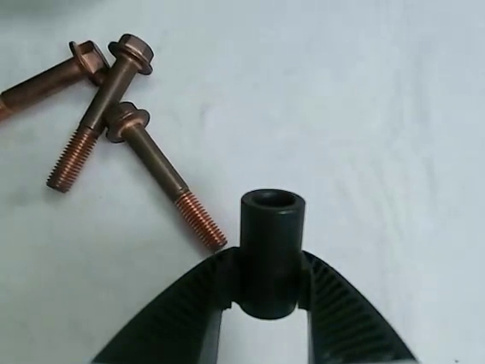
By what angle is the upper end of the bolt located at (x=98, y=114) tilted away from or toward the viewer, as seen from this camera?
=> 8° away from the viewer
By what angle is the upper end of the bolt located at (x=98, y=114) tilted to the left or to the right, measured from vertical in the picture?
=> 30° to the right
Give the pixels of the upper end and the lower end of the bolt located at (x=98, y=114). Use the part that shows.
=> (x=140, y=39) and (x=55, y=189)
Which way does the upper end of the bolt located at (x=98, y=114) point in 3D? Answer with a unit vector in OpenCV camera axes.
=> [0.44, -0.89, 0.15]
